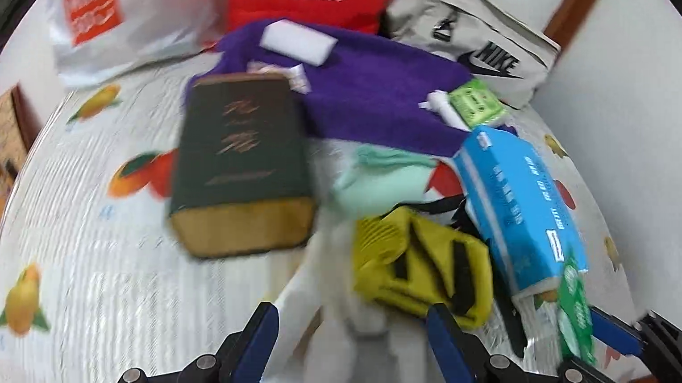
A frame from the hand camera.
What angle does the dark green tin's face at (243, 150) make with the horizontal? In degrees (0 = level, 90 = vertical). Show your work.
Normal (right, down, forward): x=0.22, y=-0.58, z=-0.78
Up: x=0.22, y=-0.59, z=-0.77
Result: 1°.

